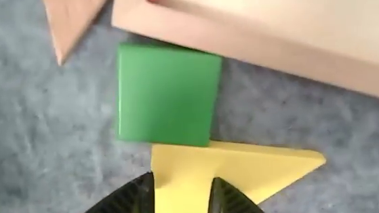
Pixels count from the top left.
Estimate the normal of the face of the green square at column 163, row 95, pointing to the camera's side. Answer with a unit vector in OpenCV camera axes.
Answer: [0.04, 0.34, -0.94]
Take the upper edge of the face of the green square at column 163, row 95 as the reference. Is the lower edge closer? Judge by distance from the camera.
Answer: No
